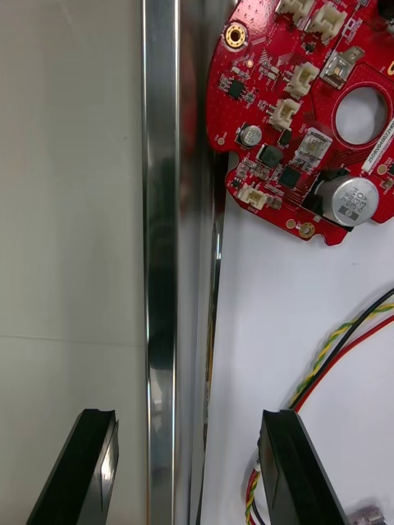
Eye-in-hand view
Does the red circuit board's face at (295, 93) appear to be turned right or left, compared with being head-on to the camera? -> right
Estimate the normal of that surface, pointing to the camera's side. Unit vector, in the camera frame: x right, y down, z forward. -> [0.08, 0.33, -0.94]
